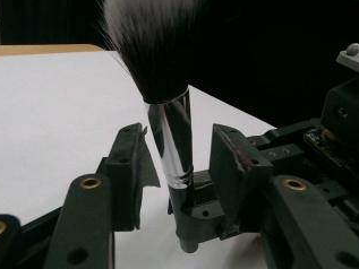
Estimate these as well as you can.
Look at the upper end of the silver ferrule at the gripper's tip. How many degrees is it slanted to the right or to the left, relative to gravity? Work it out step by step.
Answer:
Ends: upper (167, 94); lower (181, 188)
Axis, lower to upper (right, down, forward): [-0.09, -0.75, -0.65]
Up: [0.35, -0.81, -0.48]
Result: Left by 23°
